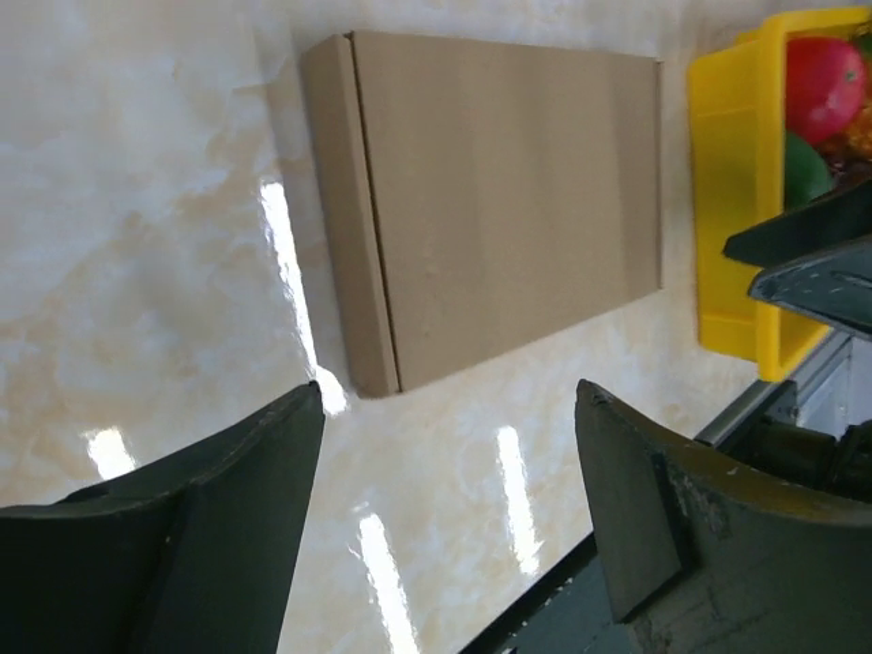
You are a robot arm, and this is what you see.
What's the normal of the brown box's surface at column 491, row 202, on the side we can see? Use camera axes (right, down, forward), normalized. (0.61, 0.14, -0.78)
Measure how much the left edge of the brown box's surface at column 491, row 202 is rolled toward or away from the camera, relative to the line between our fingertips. toward by 40°
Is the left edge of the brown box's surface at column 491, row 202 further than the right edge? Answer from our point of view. no
